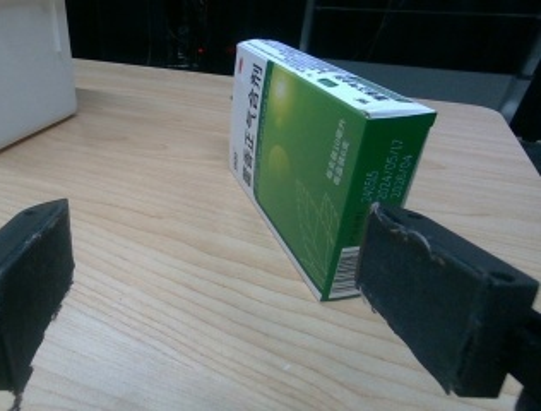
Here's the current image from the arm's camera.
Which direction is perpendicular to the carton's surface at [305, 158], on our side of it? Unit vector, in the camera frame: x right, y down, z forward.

(-0.91, 0.13, -0.40)

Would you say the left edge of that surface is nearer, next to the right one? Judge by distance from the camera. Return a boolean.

false

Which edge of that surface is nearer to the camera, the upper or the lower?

the upper edge

